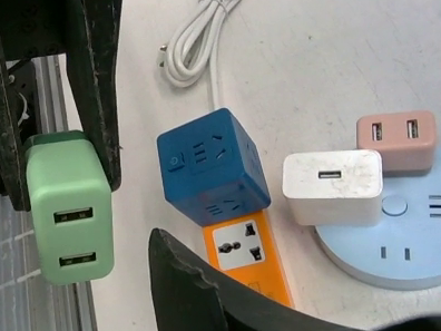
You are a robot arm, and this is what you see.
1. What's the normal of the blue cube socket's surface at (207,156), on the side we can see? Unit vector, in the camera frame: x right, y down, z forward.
x=-0.35, y=-0.41, z=-0.84
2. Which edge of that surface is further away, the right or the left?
left
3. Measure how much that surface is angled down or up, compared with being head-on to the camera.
up by 27°
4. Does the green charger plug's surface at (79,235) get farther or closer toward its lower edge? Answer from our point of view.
farther
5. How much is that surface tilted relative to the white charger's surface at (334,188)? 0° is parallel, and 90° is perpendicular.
65°
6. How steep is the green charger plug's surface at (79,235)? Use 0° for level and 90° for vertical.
65°
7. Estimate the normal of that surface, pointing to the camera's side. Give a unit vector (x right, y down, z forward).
x=0.40, y=0.42, z=-0.81
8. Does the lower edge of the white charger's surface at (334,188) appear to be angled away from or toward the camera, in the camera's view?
toward
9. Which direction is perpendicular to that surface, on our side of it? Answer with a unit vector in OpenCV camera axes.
x=-0.26, y=-0.43, z=-0.87
